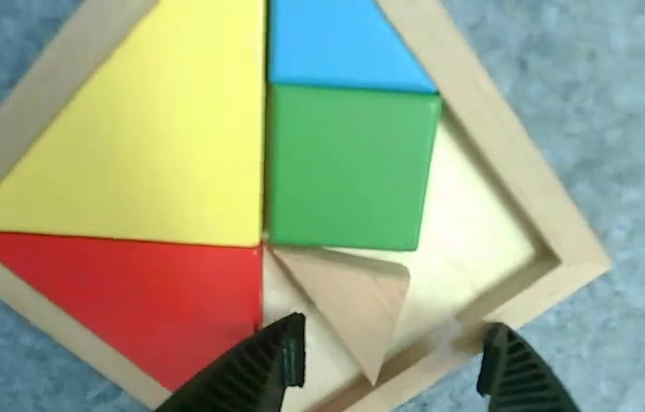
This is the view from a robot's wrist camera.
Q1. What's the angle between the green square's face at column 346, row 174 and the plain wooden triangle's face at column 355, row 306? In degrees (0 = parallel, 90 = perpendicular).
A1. 2°

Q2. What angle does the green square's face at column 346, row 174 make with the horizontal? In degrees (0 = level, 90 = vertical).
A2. 1°

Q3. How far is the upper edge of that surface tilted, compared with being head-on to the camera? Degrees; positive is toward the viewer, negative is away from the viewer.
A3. 14

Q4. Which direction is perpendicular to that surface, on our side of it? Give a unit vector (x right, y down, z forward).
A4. [-0.05, 0.30, -0.95]

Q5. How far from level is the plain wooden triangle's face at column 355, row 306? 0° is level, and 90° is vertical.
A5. 1°

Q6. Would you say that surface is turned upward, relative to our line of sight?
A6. no

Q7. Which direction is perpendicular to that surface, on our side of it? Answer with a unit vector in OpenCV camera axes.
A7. [-0.02, 0.33, -0.94]

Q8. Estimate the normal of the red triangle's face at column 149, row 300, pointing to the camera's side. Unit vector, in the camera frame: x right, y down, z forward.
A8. [-0.03, 0.33, -0.94]

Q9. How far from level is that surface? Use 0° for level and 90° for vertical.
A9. 1°

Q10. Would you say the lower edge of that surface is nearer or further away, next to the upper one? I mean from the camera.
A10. further away

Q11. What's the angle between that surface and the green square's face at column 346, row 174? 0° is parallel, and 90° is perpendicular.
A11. 2°

